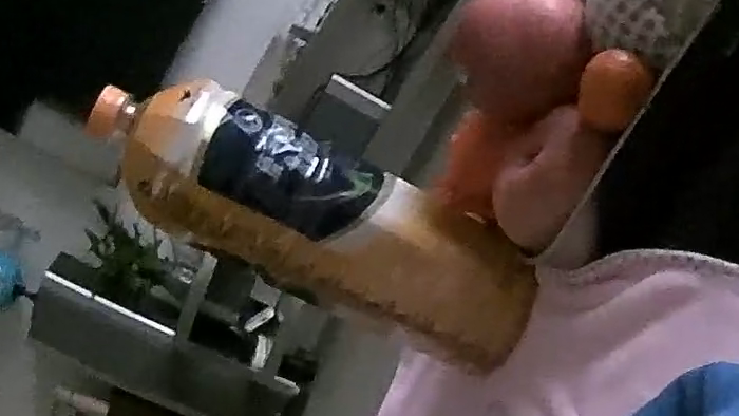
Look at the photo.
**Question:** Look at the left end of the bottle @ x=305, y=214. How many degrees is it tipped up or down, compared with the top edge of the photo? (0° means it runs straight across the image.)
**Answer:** 27 deg up

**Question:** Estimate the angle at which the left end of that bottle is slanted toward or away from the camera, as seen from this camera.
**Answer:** 5 deg toward

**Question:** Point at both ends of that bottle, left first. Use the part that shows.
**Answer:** x=95, y=103 and x=526, y=323

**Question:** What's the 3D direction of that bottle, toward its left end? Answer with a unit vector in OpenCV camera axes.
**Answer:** (-0.88, -0.45, -0.15)

